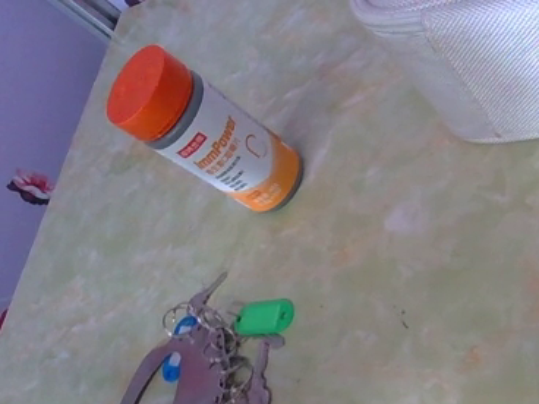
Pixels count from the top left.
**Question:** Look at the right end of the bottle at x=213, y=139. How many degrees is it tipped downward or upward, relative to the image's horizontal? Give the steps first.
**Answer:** Ends: right x=291, y=196; left x=121, y=71
Result: down by 36°

